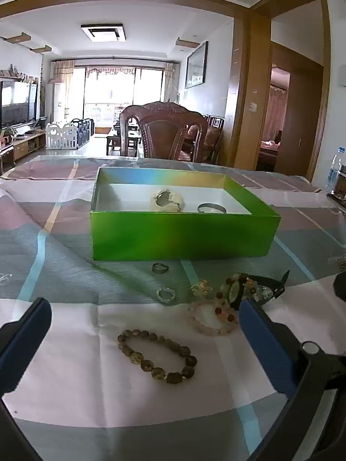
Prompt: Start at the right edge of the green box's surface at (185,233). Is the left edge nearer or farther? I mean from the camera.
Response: nearer

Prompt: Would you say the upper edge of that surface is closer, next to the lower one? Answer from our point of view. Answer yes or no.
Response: yes

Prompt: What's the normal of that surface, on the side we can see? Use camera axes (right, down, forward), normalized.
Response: (0.23, 0.54, -0.81)

